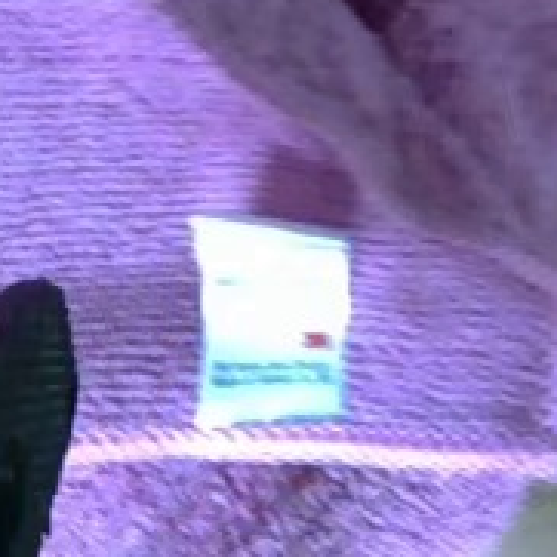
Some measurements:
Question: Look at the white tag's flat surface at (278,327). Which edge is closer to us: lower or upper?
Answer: The upper edge

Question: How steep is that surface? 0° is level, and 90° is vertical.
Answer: 3°

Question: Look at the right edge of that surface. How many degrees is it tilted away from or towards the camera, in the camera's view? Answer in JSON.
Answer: {"direction": "towards", "degrees": 11}

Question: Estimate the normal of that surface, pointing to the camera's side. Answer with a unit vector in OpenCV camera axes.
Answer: x=-0.20, y=0.13, z=-0.97

